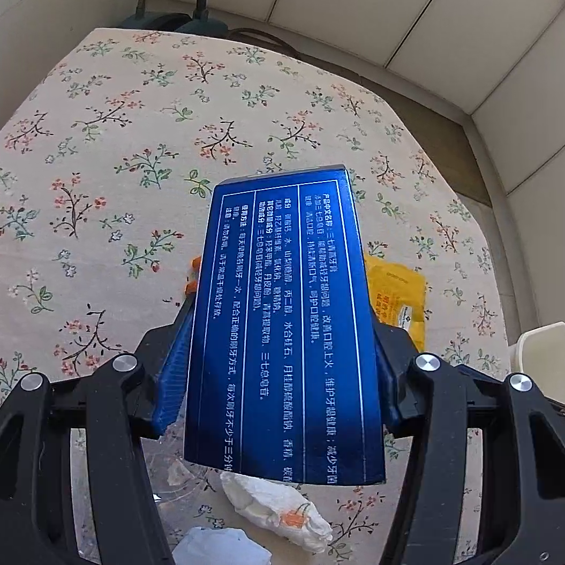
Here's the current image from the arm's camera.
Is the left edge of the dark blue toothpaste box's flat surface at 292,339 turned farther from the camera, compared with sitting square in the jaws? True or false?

True.

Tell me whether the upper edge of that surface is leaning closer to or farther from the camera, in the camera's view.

Farther.

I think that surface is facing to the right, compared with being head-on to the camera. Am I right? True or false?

False.

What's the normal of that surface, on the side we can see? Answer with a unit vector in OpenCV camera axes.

x=-0.23, y=-0.44, z=-0.87

